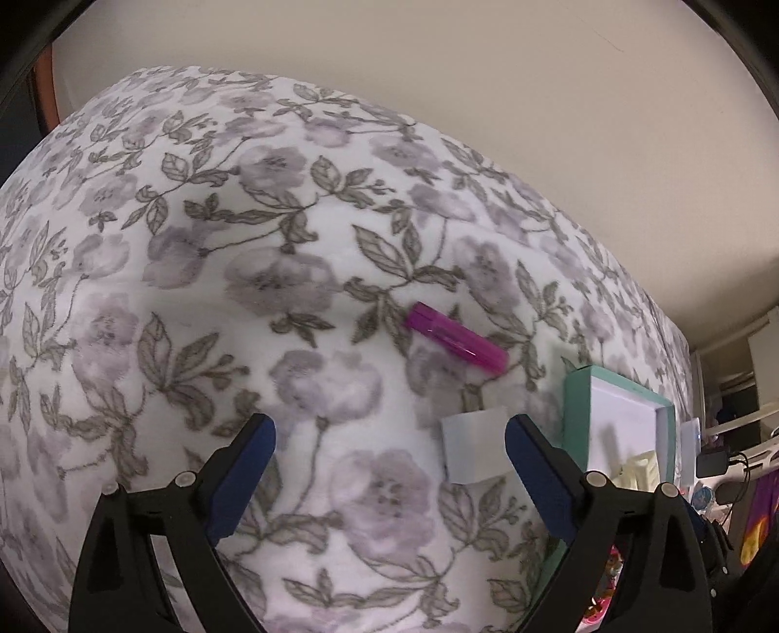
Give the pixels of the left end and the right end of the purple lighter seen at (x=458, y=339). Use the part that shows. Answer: (x=410, y=310) and (x=506, y=368)
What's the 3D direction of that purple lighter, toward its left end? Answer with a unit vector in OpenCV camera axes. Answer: x=-0.86, y=-0.49, z=-0.10
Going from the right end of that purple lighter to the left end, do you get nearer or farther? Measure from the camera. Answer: Nearer.
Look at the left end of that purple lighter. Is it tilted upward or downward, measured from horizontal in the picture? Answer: Up.
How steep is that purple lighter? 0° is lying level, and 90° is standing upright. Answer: 2 deg.
